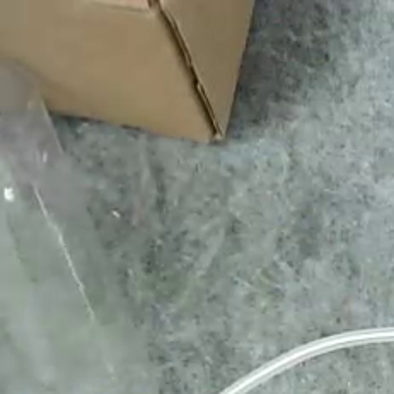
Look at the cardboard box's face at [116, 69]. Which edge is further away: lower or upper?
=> Lower
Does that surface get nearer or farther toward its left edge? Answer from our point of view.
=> Farther
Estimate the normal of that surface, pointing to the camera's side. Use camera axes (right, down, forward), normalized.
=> (-0.24, 0.89, -0.39)
